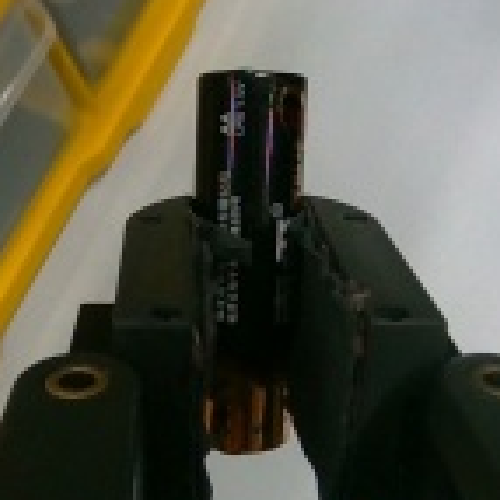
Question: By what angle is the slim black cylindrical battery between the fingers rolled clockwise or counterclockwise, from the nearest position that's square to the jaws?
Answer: 2 degrees counterclockwise

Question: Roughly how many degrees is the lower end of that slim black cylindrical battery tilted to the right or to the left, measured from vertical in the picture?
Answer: 1 degree to the right

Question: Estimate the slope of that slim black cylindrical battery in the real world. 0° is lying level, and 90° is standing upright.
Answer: 36 degrees

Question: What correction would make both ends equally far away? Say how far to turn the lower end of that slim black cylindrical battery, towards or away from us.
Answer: Turn it 20 degrees towards us

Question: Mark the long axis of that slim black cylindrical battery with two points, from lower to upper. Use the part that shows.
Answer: <252, 450> and <248, 71>

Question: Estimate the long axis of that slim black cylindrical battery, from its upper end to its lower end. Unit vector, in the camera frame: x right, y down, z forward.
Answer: x=0.01, y=0.95, z=0.30

